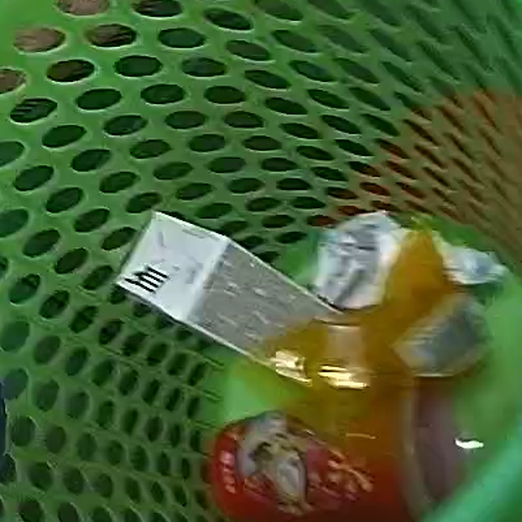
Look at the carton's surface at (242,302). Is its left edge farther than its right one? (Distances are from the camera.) nope
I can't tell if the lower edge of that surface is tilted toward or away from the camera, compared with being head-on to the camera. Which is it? away
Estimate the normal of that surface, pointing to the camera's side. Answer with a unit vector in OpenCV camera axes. x=0.42, y=0.13, z=-0.90
